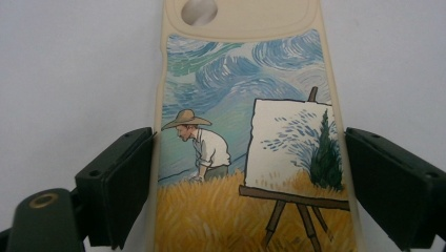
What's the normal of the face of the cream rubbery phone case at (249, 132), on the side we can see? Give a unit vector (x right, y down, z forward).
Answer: [-0.03, -0.32, -0.95]
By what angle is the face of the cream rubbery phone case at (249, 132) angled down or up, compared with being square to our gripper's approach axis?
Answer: 36° up
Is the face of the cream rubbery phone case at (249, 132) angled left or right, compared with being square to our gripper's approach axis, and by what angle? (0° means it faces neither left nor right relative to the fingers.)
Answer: 2° left
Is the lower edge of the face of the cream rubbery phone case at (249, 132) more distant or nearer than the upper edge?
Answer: nearer
